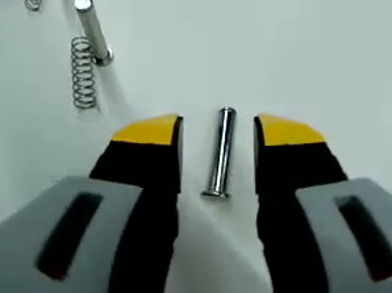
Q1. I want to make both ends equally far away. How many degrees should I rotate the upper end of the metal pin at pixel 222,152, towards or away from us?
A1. Turn it towards us by 15°

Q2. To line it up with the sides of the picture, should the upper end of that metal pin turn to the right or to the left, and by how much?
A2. Turn it to the left by 8°

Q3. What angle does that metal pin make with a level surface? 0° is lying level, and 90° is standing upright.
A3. 0°

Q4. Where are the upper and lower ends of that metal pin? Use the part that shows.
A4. 228,107 and 216,197

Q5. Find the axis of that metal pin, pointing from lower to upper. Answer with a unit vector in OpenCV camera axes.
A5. [0.17, -0.95, 0.26]

